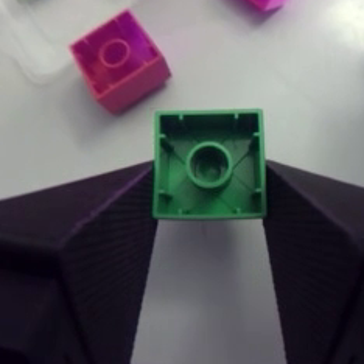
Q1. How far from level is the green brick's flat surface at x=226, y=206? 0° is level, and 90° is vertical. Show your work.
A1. Normal (right, down, forward): [-0.12, -0.16, -0.98]
Up: [-0.17, -0.15, -0.97]
Result: 3 deg

